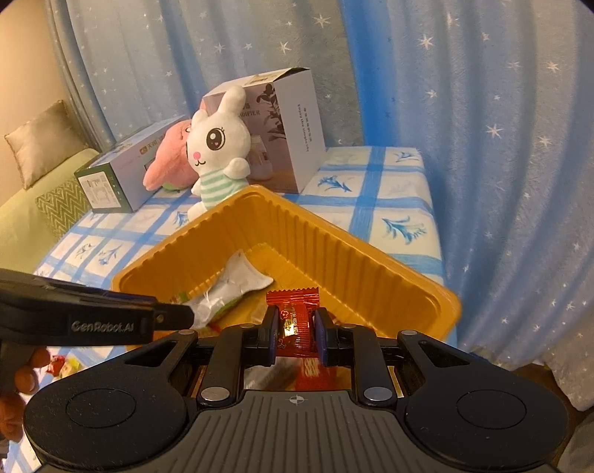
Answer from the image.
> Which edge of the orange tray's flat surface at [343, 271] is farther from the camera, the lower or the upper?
The lower edge.
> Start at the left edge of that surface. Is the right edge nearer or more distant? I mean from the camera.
Nearer.
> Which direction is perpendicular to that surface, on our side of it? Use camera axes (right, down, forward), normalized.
(-0.78, 0.34, -0.52)
